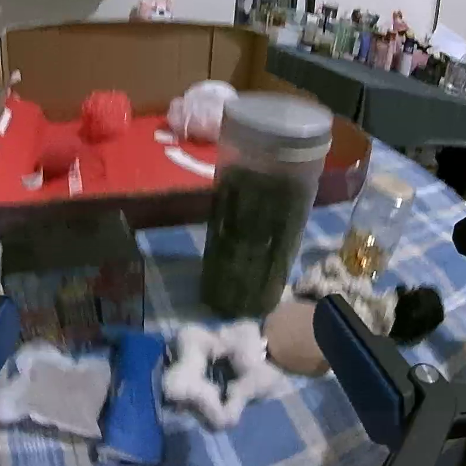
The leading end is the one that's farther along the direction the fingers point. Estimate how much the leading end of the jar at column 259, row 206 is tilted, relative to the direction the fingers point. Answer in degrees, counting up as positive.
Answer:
-75
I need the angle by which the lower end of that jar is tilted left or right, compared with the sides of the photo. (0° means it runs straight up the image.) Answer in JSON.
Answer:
{"direction": "left", "degrees": 13}
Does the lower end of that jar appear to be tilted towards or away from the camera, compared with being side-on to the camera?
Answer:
away
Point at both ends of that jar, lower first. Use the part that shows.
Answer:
column 231, row 318 and column 281, row 94
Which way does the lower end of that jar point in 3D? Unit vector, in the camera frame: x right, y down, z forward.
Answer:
(-0.16, 0.81, 0.56)
